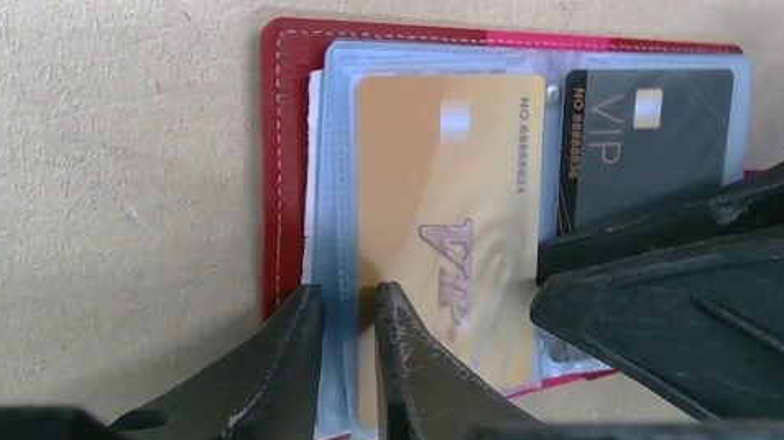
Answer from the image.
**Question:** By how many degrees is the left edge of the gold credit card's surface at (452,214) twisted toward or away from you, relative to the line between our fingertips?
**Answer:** Toward by 26 degrees

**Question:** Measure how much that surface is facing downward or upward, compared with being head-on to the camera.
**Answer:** Down by 14 degrees

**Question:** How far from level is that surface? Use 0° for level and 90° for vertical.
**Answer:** 1 degree

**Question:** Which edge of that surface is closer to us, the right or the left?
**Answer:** Left

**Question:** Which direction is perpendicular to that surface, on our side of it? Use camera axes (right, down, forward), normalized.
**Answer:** x=0.47, y=0.21, z=-0.86

